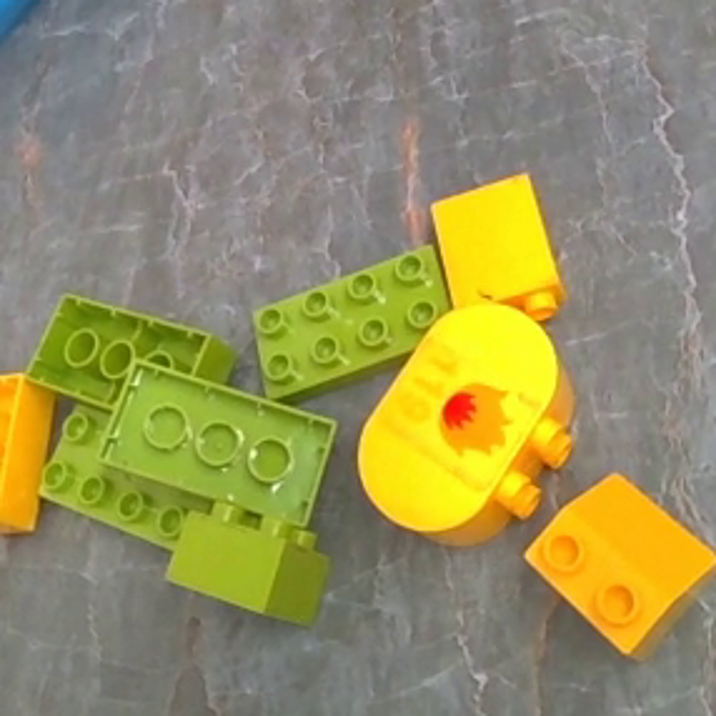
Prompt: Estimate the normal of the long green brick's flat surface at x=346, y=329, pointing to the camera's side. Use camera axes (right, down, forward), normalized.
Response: x=-0.37, y=-0.30, z=-0.88

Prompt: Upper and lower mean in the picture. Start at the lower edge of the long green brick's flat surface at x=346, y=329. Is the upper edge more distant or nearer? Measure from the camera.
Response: More distant

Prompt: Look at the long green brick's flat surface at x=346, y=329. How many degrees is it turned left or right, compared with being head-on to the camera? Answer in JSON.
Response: {"direction": "left", "degrees": 23}

